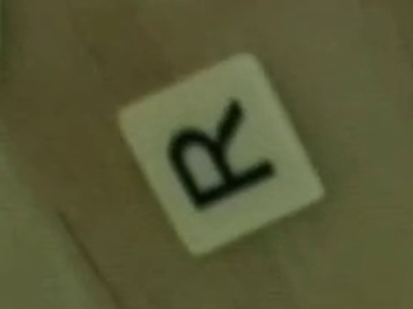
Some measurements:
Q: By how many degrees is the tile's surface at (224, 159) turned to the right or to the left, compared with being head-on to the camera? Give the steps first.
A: Normal (right, down, forward): x=-0.33, y=-0.03, z=-0.94
Result: To the left by 19 degrees.
